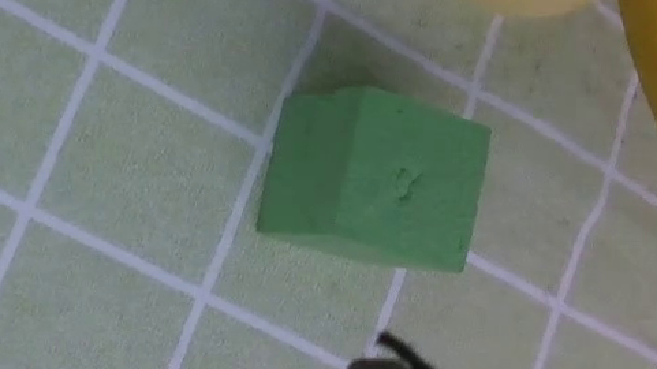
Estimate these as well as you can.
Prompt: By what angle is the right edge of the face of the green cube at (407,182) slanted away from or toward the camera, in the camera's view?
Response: Away by 37 deg.

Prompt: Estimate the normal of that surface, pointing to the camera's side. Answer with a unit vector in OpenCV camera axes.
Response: [0.56, -0.05, -0.83]

